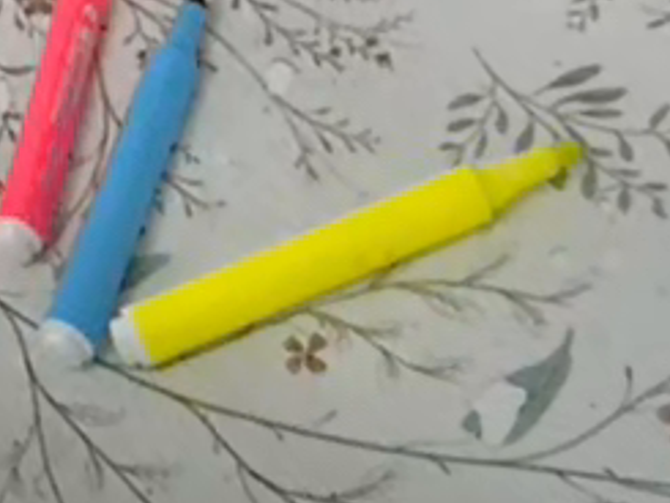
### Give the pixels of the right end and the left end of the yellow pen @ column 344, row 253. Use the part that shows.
column 581, row 152 and column 121, row 347

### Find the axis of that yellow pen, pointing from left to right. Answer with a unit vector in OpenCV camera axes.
x=0.91, y=-0.40, z=0.14

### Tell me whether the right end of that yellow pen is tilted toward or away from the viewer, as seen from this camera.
away from the viewer

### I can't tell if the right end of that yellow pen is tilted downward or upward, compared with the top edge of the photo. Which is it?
upward

